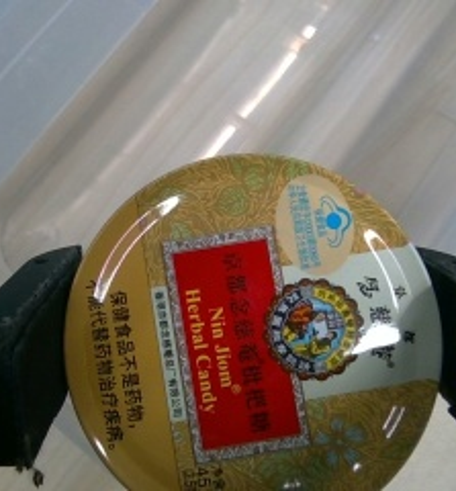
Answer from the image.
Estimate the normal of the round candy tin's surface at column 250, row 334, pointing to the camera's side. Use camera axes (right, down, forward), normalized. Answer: x=0.05, y=-0.10, z=-0.99
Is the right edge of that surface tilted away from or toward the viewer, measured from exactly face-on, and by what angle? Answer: Away by 6 degrees.
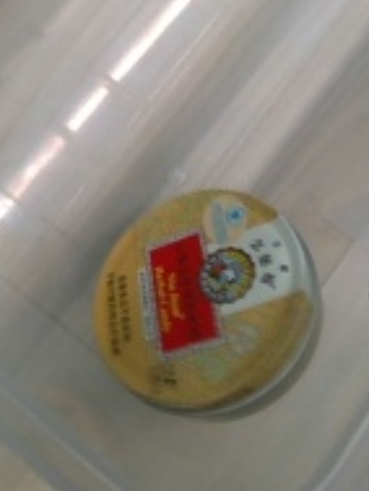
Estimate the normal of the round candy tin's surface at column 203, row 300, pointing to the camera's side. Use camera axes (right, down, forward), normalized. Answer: x=-0.27, y=-0.27, z=-0.92
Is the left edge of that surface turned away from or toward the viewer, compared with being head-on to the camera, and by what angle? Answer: Away by 14 degrees.
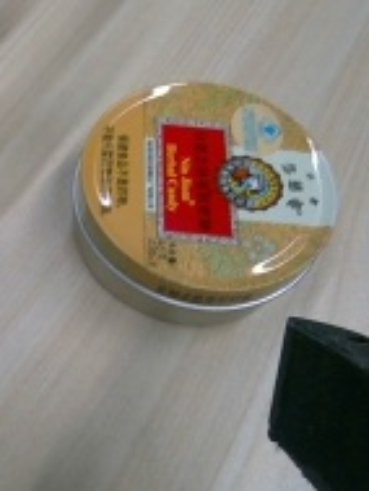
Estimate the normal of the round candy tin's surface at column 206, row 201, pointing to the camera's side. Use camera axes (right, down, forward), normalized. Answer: x=0.28, y=-0.49, z=-0.83
